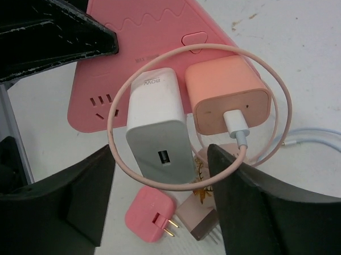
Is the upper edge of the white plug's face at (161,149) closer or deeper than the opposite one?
Closer.

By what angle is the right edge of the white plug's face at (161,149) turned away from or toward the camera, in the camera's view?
2 deg away from the camera.

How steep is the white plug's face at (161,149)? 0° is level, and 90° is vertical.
64 deg.

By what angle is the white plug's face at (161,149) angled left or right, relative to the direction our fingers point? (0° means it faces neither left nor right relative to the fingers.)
2 deg right.

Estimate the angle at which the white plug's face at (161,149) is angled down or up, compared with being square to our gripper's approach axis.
13 deg up.

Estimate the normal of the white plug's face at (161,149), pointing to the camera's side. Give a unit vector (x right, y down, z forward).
(0.05, 0.63, -0.78)

